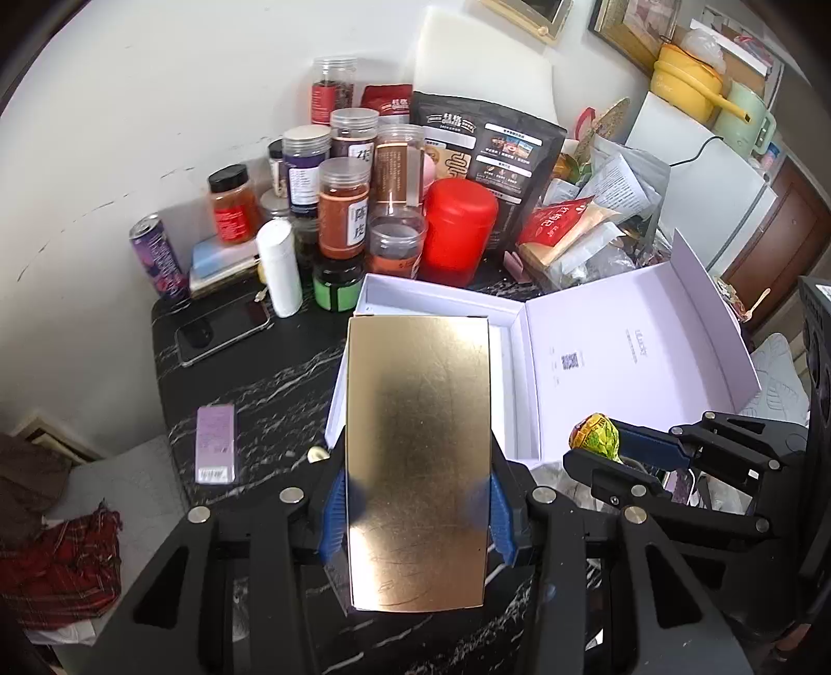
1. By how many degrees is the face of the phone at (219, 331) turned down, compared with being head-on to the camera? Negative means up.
-39
